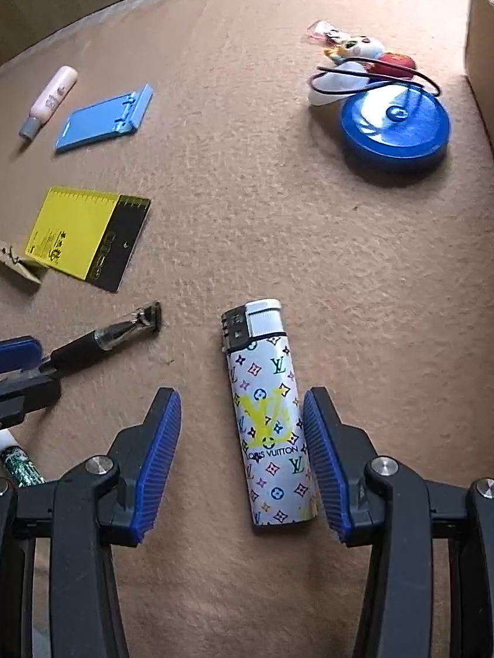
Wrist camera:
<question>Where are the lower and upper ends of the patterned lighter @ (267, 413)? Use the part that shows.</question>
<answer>(287, 524) and (245, 302)</answer>
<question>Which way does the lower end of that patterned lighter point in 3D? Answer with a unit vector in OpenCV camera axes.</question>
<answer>[0.18, 0.96, -0.19]</answer>
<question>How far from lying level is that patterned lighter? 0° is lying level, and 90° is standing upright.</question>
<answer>3°</answer>
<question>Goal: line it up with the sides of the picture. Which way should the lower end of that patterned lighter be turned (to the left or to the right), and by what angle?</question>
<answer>Turn it left by 11°</answer>
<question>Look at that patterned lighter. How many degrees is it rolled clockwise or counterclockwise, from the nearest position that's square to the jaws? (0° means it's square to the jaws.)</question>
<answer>CCW by 12°</answer>
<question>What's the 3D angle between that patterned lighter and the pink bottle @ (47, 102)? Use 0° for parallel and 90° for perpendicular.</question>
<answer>39°</answer>
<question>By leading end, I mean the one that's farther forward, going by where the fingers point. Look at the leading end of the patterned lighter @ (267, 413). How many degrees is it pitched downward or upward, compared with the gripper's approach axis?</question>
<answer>Up by 60°</answer>
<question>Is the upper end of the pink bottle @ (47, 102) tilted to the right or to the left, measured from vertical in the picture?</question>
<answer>Right</answer>
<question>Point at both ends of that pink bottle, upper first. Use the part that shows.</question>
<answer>(72, 68) and (24, 138)</answer>
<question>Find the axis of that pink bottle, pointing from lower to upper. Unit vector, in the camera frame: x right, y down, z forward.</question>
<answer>[0.44, -0.90, -0.03]</answer>
